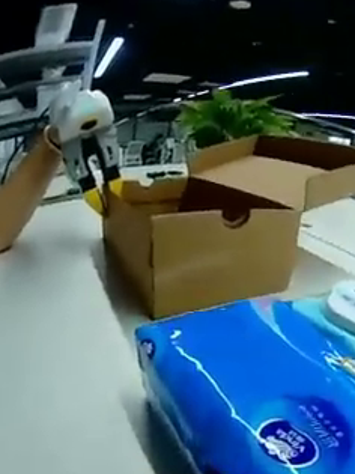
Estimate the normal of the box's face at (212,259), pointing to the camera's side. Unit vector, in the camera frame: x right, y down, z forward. [0.34, 0.28, -0.90]
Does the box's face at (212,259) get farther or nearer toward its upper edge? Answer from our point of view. nearer
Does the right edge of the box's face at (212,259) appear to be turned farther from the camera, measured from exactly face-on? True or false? true
